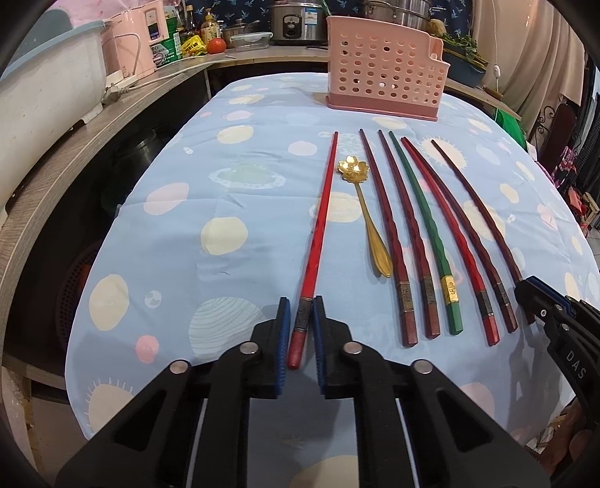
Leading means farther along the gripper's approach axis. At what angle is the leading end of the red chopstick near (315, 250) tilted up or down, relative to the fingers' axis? 39° up
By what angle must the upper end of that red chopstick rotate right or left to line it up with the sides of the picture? turn it 11° left
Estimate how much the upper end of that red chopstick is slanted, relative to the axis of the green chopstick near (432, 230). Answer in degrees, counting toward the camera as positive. 0
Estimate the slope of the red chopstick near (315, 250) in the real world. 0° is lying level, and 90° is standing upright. 0°
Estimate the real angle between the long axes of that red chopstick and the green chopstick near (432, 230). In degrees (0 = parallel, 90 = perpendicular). 7°
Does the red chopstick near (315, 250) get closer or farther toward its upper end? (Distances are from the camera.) farther
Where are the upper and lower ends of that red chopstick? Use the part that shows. (336, 131) and (291, 369)
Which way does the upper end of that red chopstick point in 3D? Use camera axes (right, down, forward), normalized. x=0.19, y=-0.80, z=0.57
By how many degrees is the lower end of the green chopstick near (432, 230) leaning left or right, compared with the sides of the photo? 18° right
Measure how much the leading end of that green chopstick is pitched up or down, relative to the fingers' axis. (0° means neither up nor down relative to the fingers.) 39° up
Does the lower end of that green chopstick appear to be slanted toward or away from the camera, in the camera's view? toward
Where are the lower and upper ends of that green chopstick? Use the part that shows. (457, 334) and (389, 131)
